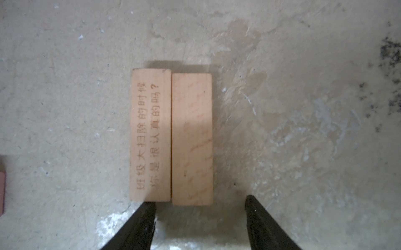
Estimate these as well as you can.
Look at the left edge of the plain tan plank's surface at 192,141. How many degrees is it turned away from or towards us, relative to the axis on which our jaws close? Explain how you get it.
Normal (right, down, forward): (0.02, -0.02, -1.00)
Line between the fingertips: (1.00, 0.00, 0.01)
Result: 0 deg
